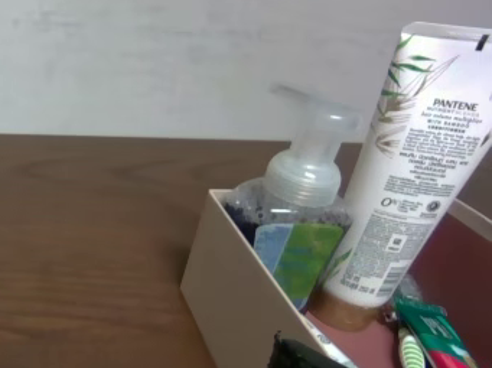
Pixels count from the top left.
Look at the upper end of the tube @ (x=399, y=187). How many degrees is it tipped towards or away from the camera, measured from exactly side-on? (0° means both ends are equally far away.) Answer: Towards the camera by 18°
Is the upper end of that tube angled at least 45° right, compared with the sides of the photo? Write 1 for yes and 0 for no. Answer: 0
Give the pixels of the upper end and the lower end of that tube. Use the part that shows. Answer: (x=464, y=25) and (x=344, y=329)
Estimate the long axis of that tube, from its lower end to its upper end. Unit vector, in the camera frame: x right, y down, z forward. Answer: x=0.20, y=-0.92, z=-0.34
